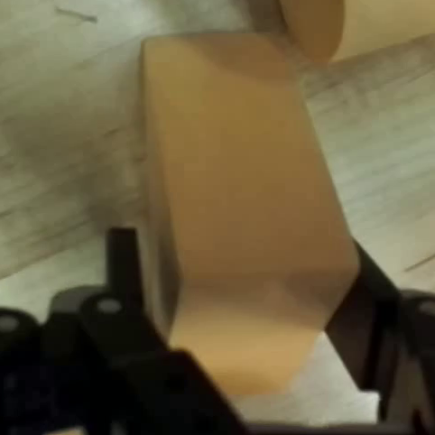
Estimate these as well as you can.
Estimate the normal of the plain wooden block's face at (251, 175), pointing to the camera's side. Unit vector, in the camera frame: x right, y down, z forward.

(0.18, -0.57, -0.80)

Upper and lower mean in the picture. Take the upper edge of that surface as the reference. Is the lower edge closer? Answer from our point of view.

yes

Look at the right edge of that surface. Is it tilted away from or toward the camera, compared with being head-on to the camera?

away

